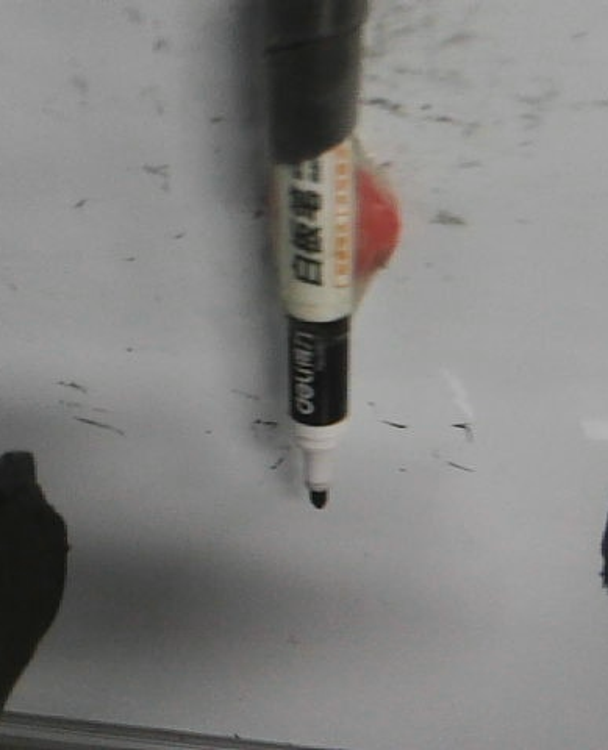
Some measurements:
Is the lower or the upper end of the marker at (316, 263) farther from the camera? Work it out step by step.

Ends: upper (311, 0); lower (321, 507)
Axis, lower to upper (right, down, forward): [-0.03, -0.85, -0.52]
Result: lower

